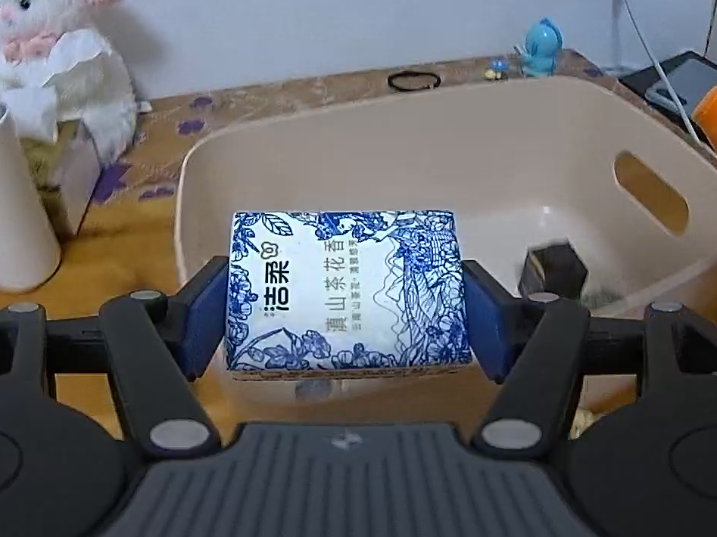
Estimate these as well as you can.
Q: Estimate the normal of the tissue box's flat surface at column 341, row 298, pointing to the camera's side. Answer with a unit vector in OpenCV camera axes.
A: (0.06, -0.37, -0.93)
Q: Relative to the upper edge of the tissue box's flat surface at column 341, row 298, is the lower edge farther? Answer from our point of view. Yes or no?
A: No
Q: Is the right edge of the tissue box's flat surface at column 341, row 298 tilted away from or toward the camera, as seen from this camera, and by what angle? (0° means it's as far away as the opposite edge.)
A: 2 degrees away from the camera
